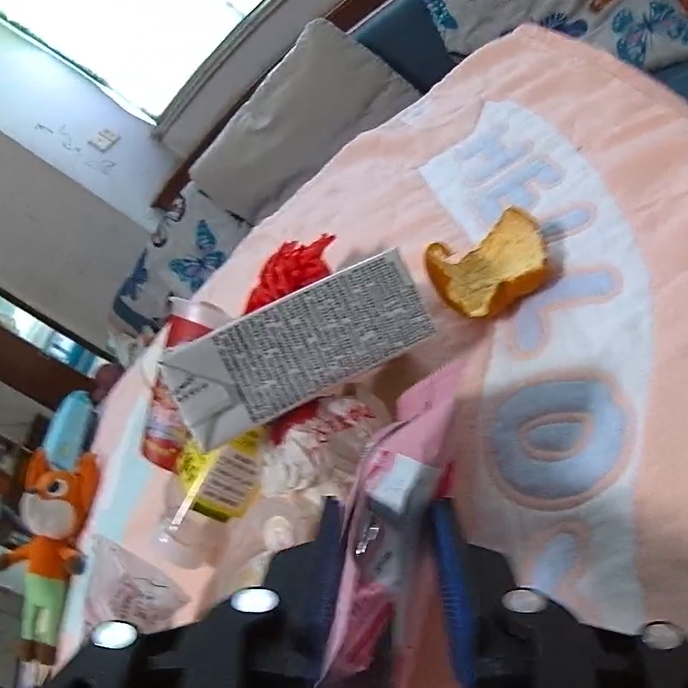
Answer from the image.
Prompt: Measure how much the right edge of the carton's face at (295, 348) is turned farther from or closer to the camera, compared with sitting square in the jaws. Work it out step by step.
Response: Normal (right, down, forward): x=0.17, y=-0.12, z=-0.98
Line between the fingertips: x=1.00, y=0.00, z=-0.08
Result: 14 degrees farther.

